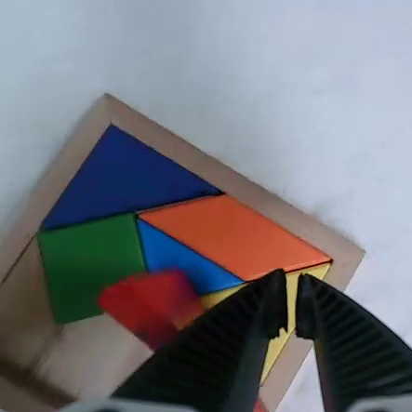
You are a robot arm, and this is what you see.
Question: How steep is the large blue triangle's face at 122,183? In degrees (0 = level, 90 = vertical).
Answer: 0°.

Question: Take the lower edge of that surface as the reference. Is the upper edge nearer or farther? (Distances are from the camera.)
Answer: Farther.

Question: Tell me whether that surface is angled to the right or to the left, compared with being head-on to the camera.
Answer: Left.

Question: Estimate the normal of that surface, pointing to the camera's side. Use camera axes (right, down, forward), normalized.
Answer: x=-0.09, y=-0.13, z=-0.99

